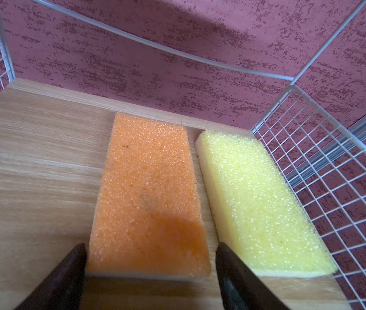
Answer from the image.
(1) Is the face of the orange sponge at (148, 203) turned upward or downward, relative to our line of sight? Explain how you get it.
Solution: Normal (right, down, forward): [0.36, -0.65, -0.67]
Result: Up
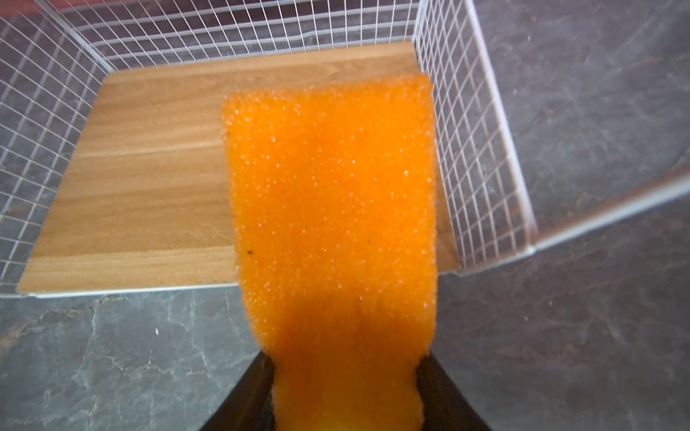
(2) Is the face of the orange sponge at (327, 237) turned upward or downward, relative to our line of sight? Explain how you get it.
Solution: Normal (right, down, forward): [-0.01, 0.10, -0.99]
Result: Down
